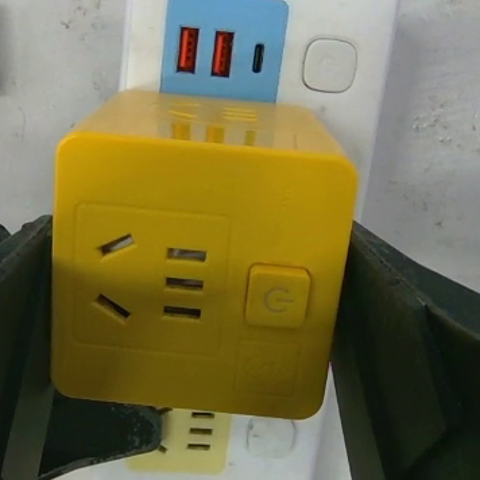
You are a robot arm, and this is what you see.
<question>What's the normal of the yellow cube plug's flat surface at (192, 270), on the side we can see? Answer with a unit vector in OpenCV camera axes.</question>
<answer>x=-0.03, y=0.36, z=-0.93</answer>
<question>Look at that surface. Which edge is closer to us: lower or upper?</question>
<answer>Upper.</answer>
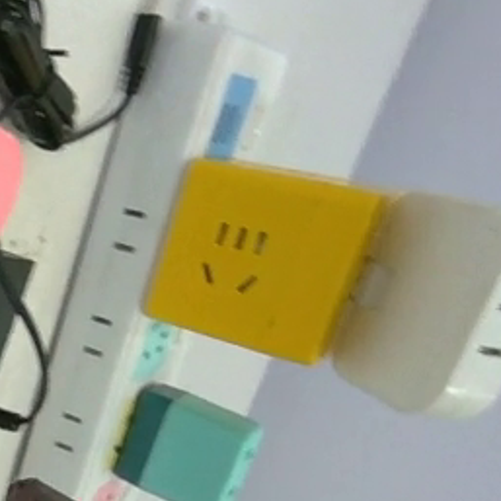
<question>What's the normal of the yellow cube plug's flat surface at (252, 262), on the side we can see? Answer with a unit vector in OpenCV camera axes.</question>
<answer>x=-0.22, y=0.04, z=-0.98</answer>
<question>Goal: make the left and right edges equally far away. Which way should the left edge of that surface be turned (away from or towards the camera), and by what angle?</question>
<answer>Turn it towards the camera by 12°.</answer>
